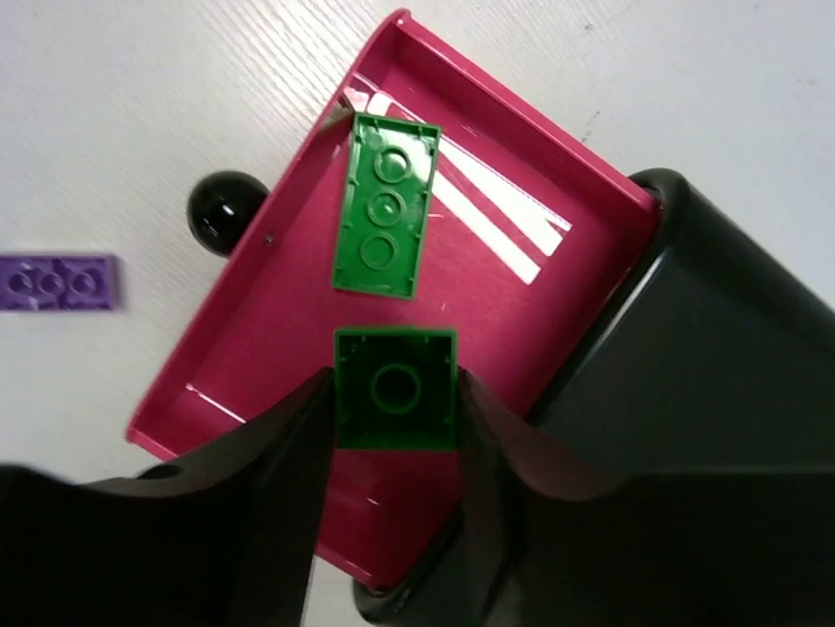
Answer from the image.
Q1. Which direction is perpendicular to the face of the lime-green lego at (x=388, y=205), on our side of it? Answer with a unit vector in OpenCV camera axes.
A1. x=0.14, y=0.24, z=-0.96

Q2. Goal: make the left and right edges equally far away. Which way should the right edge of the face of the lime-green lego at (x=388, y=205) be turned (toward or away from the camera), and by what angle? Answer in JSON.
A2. {"turn": "toward", "degrees": 5}

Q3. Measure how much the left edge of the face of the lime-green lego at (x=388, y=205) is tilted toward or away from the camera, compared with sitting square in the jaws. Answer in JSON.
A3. {"direction": "toward", "degrees": 8}

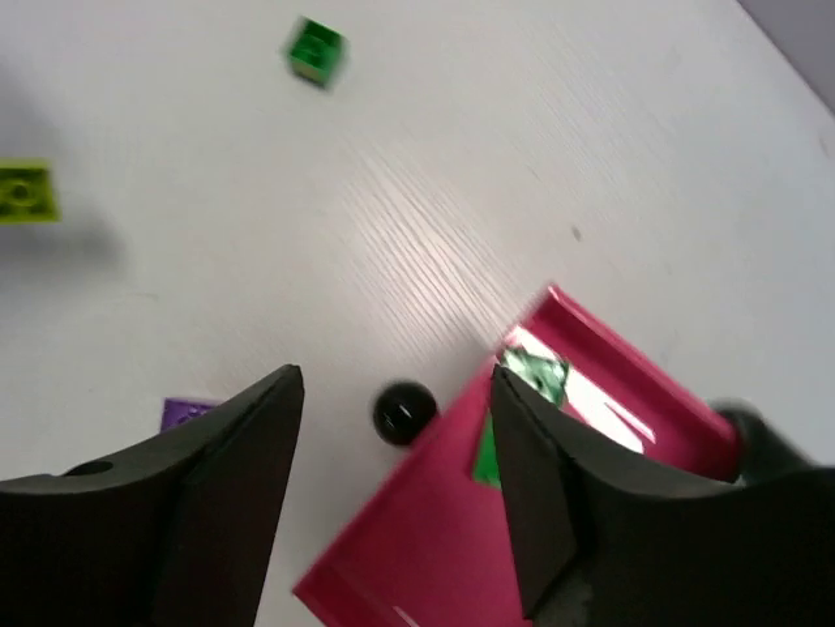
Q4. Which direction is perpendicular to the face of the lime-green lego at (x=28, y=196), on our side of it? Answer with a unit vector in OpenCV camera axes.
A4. x=0.55, y=0.44, z=-0.71

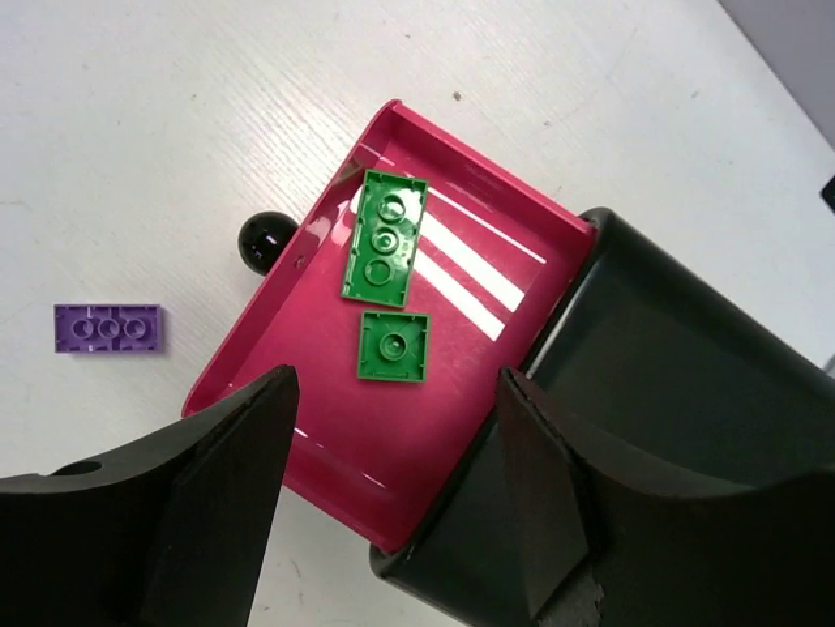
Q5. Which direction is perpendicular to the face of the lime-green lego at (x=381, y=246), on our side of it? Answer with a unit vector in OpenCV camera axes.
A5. x=0.14, y=0.04, z=-0.99

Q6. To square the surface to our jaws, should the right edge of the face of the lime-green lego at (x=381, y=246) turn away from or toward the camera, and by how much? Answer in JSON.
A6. {"turn": "toward", "degrees": 8}

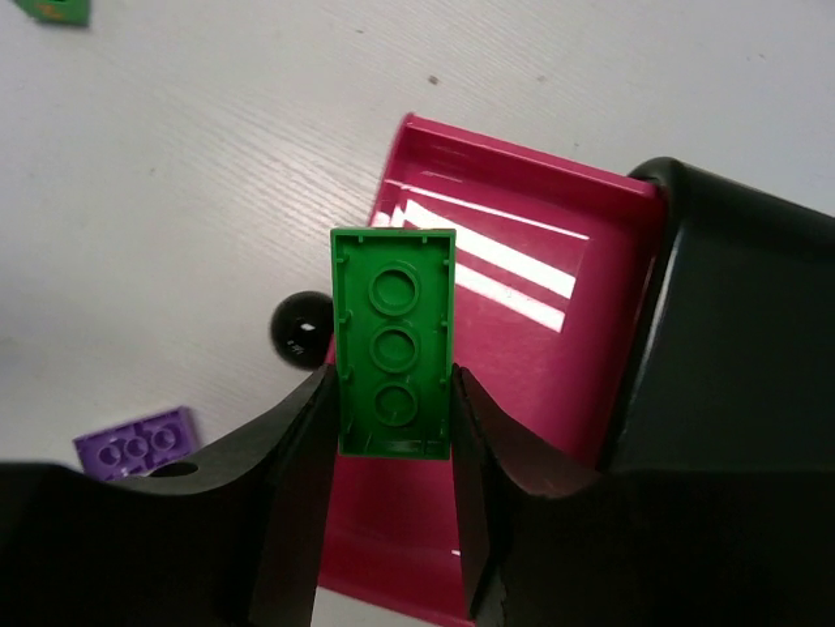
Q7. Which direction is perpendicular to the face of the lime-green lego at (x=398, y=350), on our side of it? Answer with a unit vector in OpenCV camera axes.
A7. x=-0.07, y=0.16, z=-0.98

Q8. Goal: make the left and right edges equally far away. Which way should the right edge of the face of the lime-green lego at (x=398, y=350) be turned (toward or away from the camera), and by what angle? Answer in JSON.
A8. {"turn": "away", "degrees": 6}

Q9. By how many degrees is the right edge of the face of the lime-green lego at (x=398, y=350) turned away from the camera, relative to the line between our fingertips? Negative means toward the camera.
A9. -4

